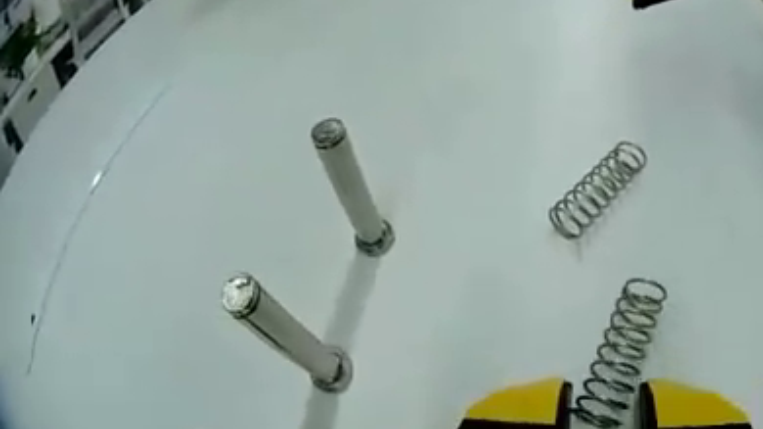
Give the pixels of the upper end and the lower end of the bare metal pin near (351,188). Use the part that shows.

(323,120) and (383,253)

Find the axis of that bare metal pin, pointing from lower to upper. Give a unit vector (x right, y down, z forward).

(-0.28, -0.60, -0.75)

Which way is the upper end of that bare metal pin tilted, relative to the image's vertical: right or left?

left

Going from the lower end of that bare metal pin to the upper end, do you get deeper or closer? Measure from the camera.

closer

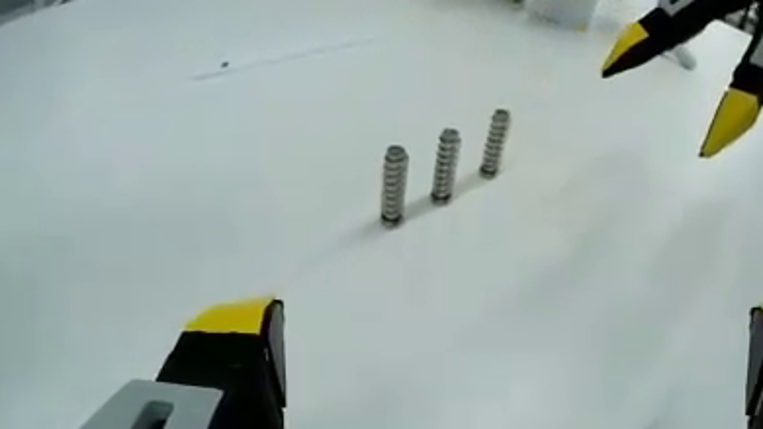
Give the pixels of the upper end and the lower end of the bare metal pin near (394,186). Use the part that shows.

(397,145) and (391,226)

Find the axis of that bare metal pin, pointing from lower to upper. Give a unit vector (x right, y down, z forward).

(0.04, -0.73, -0.68)

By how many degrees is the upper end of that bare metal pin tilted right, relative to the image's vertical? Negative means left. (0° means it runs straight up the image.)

4

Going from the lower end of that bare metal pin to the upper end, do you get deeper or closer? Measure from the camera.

closer

